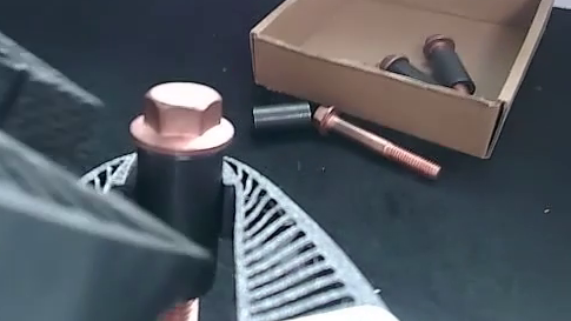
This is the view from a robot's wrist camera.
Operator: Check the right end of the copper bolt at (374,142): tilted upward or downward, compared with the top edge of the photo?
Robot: Down.
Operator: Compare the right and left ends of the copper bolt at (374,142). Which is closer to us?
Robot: Right.
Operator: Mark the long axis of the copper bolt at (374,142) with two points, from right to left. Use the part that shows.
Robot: (438,174) and (314,113)
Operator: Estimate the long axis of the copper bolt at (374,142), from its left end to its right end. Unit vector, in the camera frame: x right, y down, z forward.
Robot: x=0.82, y=0.46, z=-0.35
